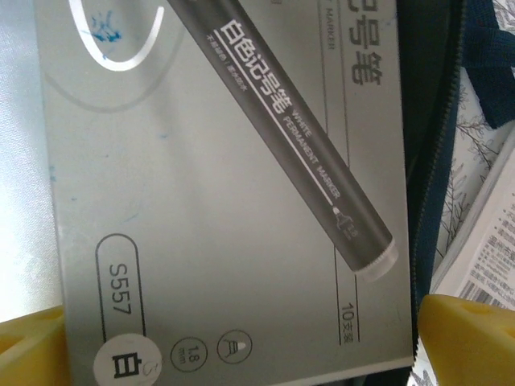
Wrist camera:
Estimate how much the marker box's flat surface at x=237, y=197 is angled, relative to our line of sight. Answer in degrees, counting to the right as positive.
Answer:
8
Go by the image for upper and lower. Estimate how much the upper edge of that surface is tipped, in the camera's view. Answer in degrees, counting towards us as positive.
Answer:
4
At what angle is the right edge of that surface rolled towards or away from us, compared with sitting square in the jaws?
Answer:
away by 12°
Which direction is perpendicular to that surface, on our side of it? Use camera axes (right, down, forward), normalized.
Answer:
[0.20, 0.06, -0.98]
